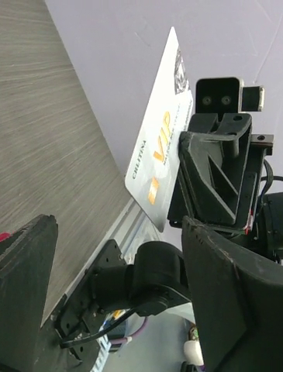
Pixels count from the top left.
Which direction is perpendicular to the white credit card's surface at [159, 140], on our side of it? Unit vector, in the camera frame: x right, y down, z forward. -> x=0.90, y=0.09, z=-0.43
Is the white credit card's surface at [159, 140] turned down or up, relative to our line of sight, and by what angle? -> Down by 4°.
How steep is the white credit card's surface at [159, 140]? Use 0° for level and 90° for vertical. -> 21°.
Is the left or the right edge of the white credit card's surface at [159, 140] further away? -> The right edge.
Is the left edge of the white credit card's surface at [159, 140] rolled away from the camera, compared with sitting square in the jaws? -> No.
